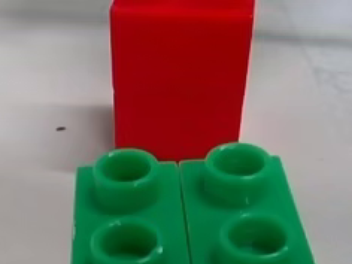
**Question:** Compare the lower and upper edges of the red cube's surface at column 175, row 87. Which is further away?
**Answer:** The lower edge.

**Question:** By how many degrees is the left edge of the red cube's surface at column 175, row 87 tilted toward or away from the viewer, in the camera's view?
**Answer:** 4 degrees away from the viewer.

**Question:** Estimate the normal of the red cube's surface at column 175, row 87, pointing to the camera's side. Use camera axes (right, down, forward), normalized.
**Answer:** x=-0.06, y=0.49, z=-0.87

